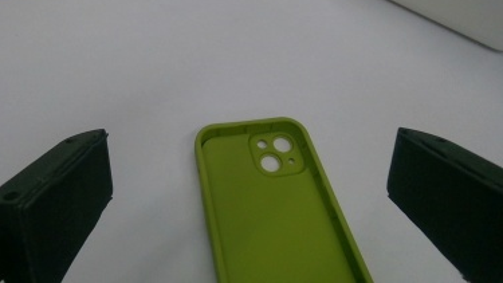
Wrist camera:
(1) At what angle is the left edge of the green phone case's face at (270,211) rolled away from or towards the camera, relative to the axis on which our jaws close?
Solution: 5 deg towards the camera
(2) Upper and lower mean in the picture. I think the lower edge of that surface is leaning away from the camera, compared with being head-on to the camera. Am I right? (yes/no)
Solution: no
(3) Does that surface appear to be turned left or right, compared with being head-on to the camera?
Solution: right
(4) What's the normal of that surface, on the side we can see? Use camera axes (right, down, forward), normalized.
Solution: [0.18, -0.55, -0.82]
